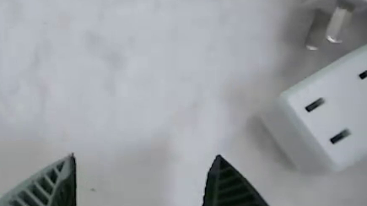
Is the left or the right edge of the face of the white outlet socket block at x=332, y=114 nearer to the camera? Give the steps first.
Normal (right, down, forward): [0.14, -0.29, -0.95]
Result: left
